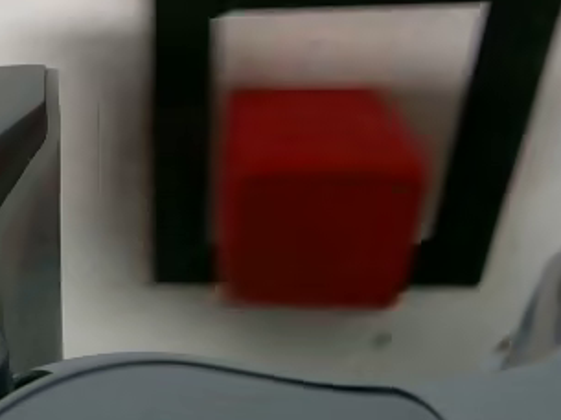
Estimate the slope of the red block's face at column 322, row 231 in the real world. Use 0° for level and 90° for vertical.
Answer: 1 deg.
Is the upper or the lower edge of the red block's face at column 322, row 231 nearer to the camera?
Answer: The upper edge.
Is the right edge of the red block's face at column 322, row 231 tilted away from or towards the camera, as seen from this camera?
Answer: Away from the camera.
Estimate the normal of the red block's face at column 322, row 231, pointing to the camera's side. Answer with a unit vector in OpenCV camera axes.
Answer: x=0.12, y=0.58, z=-0.81
